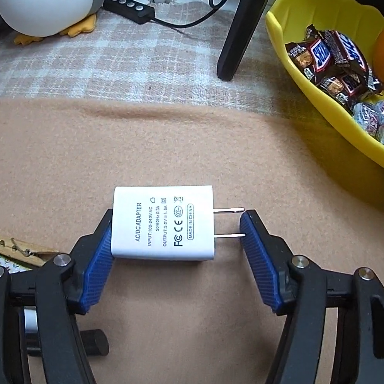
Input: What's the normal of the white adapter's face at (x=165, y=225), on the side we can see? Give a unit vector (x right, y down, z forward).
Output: x=0.01, y=-0.31, z=-0.95
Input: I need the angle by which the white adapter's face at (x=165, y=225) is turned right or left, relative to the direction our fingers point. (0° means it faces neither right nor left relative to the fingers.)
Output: 3° left.
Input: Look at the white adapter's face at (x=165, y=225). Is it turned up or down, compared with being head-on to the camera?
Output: Up.
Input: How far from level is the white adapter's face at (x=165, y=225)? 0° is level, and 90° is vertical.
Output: 3°.
